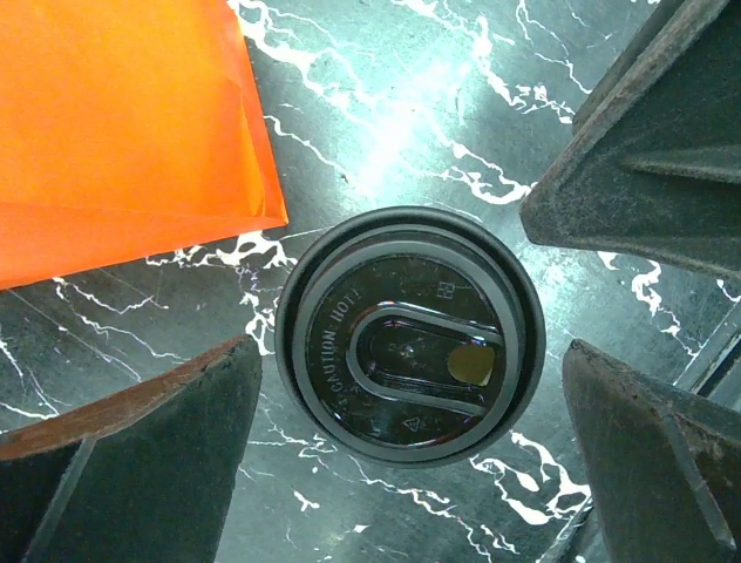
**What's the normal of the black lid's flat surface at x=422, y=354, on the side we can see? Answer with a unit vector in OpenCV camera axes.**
x=-0.12, y=0.12, z=-0.99

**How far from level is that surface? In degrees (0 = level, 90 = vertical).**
4 degrees

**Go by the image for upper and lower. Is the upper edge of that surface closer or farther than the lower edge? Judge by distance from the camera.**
Closer

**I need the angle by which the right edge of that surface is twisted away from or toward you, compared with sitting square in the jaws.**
2 degrees toward me

